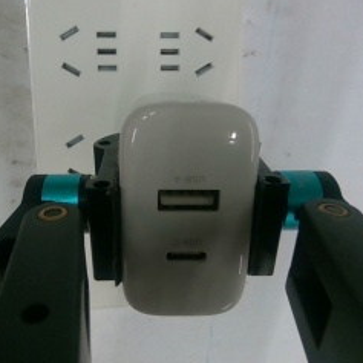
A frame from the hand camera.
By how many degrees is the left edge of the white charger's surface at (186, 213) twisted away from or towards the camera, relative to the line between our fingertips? 1 degree away
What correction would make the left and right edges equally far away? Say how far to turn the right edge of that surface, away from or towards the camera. turn it 6 degrees towards the camera
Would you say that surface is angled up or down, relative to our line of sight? down
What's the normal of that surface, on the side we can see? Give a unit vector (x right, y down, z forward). (0.09, 0.26, -0.96)
